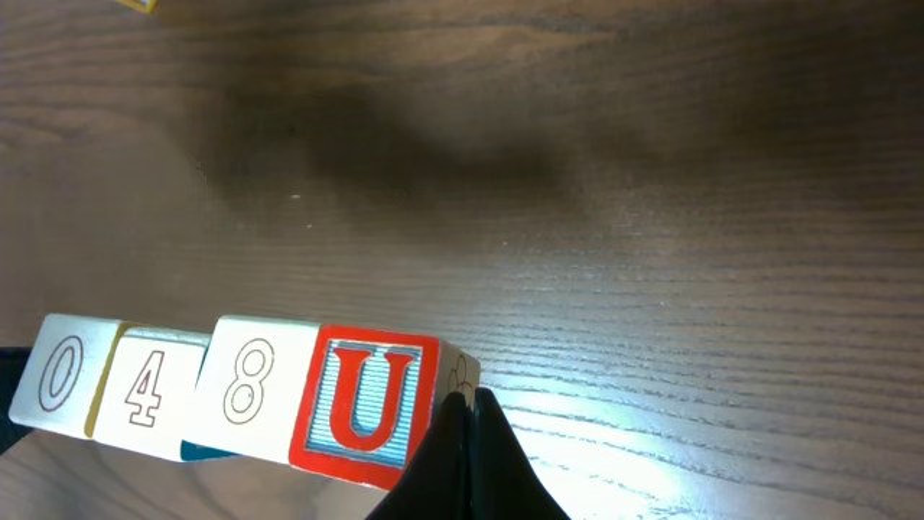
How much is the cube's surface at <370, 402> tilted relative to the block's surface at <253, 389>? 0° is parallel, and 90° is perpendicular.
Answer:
2 degrees
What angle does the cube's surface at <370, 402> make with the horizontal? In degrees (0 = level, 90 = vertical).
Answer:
25 degrees
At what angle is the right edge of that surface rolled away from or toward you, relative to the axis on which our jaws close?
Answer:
toward by 17 degrees
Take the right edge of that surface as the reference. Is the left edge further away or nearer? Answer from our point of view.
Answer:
further away
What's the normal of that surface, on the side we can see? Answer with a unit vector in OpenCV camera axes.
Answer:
(-0.28, -0.35, -0.89)
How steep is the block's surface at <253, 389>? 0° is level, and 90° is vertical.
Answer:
24 degrees
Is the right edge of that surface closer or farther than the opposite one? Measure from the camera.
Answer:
closer
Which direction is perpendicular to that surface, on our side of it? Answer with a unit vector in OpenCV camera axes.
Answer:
(-0.32, -0.35, -0.88)
